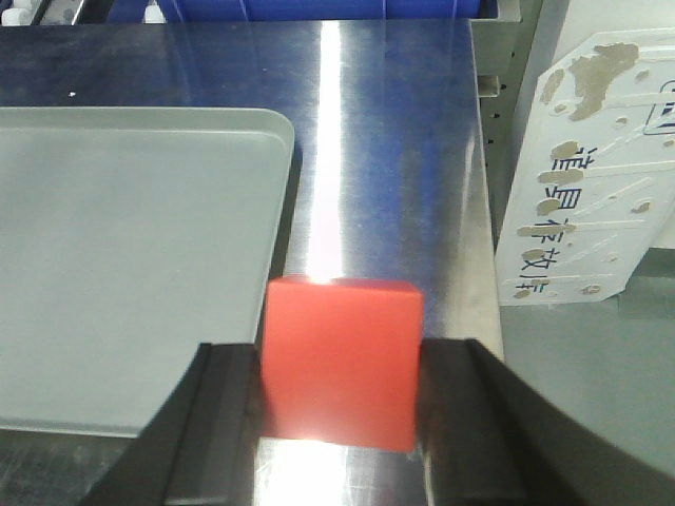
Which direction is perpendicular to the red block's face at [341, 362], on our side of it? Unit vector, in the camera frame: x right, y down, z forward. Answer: [-0.06, 0.04, -1.00]
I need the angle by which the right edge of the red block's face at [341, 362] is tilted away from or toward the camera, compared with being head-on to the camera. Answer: 3 degrees toward the camera.
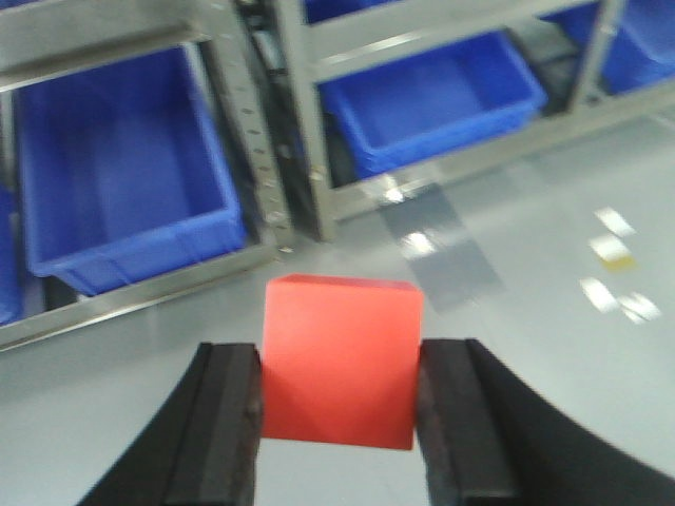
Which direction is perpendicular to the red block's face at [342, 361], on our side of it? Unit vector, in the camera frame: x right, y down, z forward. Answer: [-0.03, 0.16, -0.99]
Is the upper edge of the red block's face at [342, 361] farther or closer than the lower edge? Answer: Closer.
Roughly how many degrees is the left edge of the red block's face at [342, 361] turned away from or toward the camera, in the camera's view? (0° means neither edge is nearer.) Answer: 1 degree away from the camera.
